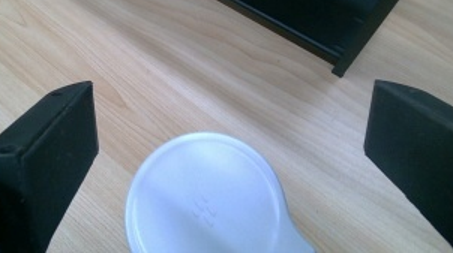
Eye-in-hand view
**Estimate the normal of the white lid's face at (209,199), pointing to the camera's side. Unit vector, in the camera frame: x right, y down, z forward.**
[0.03, -0.32, -0.95]

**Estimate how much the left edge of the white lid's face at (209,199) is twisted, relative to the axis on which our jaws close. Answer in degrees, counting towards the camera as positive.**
-3

